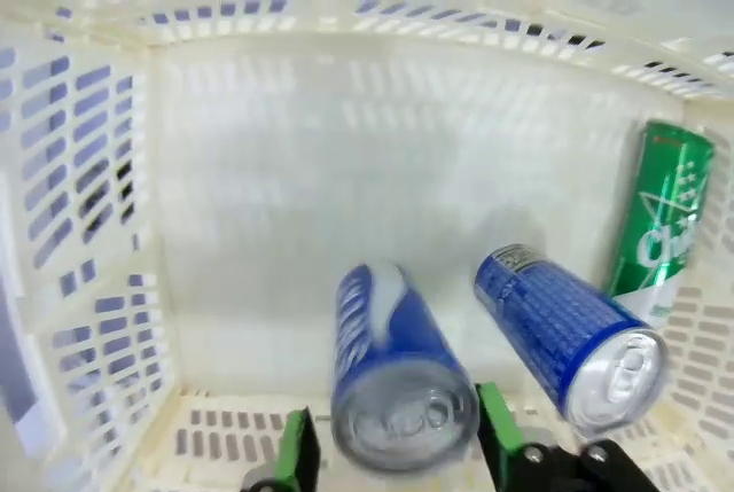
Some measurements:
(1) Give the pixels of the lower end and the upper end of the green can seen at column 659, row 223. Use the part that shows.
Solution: column 631, row 318 and column 677, row 125
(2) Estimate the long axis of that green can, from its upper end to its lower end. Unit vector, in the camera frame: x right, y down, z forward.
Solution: x=-0.16, y=0.96, z=0.23
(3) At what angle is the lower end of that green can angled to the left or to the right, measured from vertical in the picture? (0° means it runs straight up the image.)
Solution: 13 degrees left.
